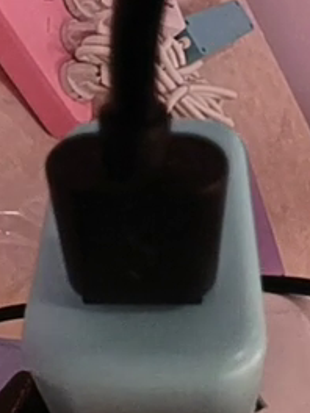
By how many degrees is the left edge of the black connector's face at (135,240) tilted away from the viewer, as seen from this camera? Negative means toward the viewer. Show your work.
Normal (right, down, forward): [-0.04, 0.65, -0.76]
Result: 5
